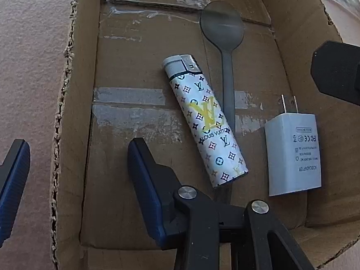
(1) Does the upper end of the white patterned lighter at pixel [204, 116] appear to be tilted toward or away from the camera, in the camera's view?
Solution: away from the camera
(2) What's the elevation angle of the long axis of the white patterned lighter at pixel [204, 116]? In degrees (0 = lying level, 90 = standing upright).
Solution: 4 deg
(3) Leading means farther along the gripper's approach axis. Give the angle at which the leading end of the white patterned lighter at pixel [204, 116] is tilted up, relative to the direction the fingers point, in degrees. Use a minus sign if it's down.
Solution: 41
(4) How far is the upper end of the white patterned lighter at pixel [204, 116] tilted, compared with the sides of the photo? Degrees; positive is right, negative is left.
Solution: -25
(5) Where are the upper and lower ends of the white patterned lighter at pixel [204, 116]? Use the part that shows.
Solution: [173, 54] and [231, 180]
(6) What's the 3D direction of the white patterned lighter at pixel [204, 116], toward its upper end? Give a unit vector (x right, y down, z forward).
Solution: [-0.38, -0.90, 0.22]
